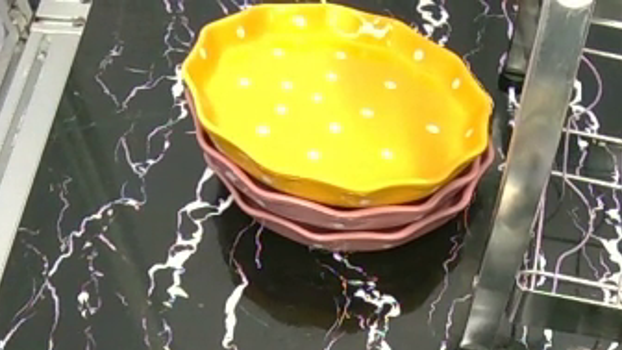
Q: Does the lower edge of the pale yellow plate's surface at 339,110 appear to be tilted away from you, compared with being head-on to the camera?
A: no
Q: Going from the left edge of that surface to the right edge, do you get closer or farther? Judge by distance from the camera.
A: farther
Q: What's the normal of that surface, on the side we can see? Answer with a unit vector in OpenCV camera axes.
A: (0.11, -0.78, -0.62)
